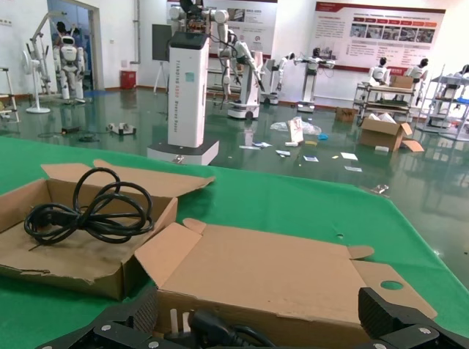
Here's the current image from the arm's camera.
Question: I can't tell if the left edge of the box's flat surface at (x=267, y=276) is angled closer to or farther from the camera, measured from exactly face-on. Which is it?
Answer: Closer to the camera

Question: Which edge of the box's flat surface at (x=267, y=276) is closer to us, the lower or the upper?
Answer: The lower edge

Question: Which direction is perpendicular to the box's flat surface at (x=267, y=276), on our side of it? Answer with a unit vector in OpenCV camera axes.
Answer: (0.11, -0.98, -0.15)

